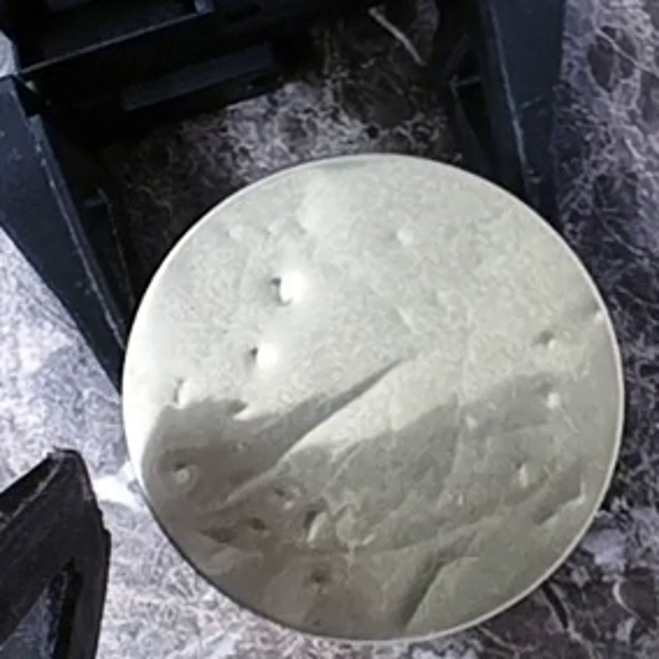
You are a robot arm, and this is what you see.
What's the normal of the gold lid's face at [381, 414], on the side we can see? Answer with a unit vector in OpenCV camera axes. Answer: (-0.01, -0.12, -0.99)
